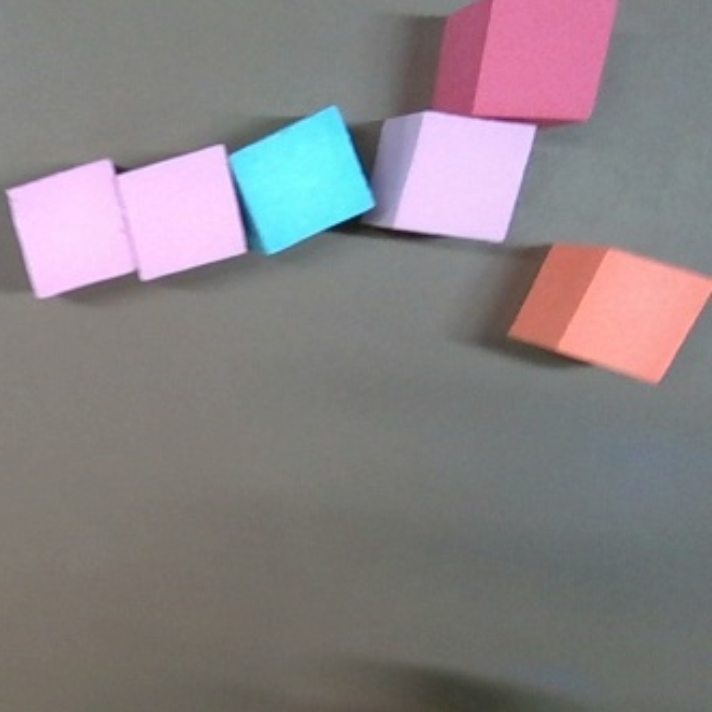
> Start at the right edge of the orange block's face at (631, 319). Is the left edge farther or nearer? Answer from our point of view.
nearer
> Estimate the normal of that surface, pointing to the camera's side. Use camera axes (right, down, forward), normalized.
(0.26, 0.19, -0.95)
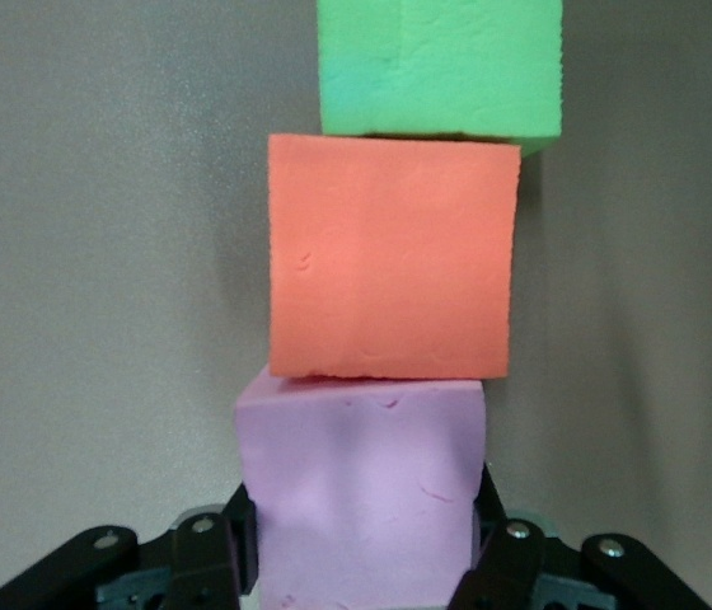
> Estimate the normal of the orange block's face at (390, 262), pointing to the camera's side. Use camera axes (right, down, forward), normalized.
(0.01, 0.12, -0.99)
